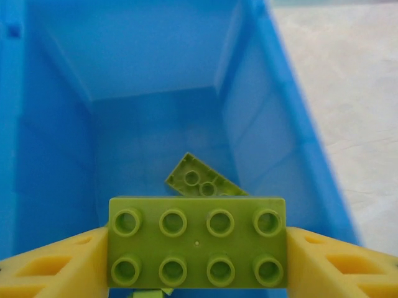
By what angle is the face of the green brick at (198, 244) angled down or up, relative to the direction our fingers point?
30° up.
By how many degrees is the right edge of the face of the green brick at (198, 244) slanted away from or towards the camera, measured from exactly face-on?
0°.
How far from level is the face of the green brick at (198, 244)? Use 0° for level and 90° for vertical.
17°.
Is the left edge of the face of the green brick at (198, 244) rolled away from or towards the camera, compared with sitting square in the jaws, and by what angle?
0°.
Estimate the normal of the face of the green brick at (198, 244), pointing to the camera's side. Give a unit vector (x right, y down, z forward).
(0.01, -0.07, -1.00)
